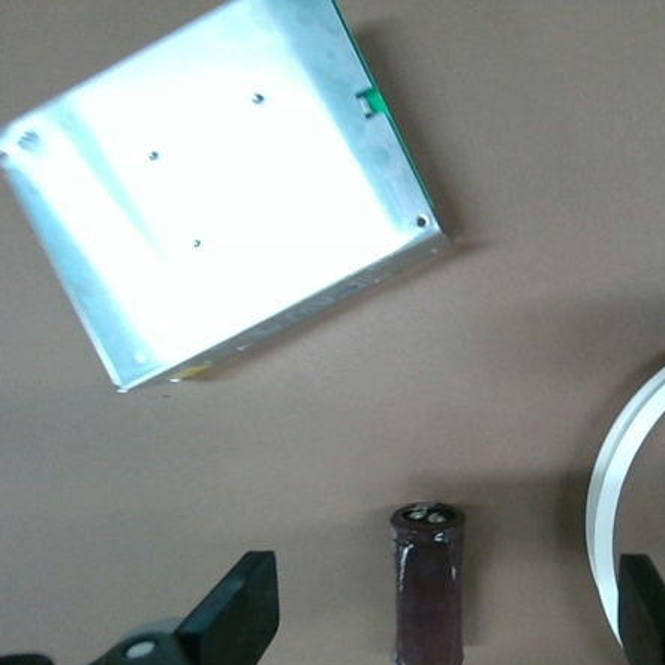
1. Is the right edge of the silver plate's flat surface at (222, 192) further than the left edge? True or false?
false
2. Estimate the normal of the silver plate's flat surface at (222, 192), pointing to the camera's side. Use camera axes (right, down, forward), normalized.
x=-0.30, y=0.04, z=-0.95
